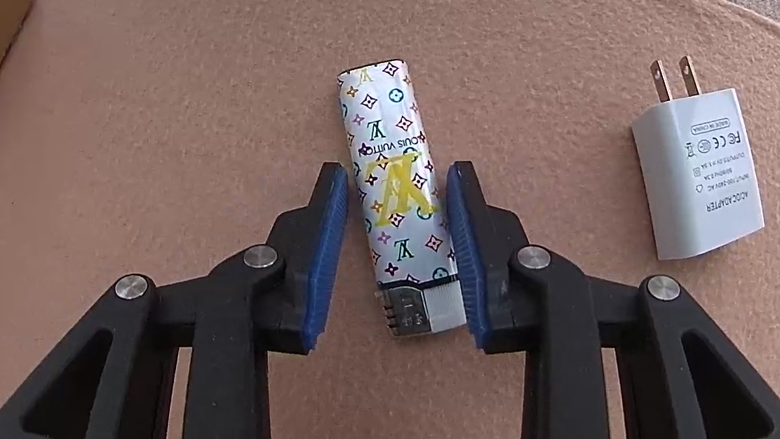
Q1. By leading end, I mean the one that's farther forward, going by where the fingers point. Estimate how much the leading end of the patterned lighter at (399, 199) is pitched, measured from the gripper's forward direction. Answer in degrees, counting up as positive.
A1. 51

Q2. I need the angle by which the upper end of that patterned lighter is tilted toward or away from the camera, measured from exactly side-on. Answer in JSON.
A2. {"direction": "away", "degrees": 6}

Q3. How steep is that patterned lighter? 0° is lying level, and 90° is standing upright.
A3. 2°

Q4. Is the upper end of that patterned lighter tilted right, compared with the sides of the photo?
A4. No

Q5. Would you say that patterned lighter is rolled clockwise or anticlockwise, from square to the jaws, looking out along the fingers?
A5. Anticlockwise

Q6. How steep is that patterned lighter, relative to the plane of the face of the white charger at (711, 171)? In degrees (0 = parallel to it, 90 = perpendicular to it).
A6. 1°

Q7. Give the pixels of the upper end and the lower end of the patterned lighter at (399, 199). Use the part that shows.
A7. (372, 63) and (429, 334)

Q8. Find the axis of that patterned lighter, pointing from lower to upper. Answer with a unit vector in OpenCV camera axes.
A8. x=-0.20, y=-0.98, z=0.06

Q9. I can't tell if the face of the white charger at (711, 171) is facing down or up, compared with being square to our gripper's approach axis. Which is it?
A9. Up

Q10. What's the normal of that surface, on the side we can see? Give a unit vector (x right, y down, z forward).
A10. x=-0.09, y=-0.06, z=-0.99

